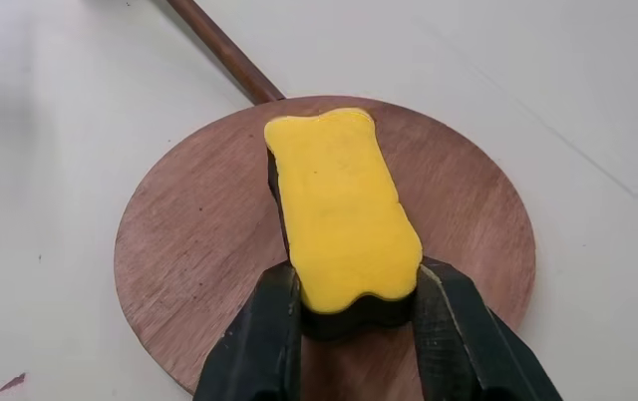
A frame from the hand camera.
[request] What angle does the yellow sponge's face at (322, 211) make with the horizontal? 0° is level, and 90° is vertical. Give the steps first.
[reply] Normal (right, down, forward): [-0.04, -0.71, -0.71]
Up: [-0.01, -0.68, -0.74]
Result: 3°
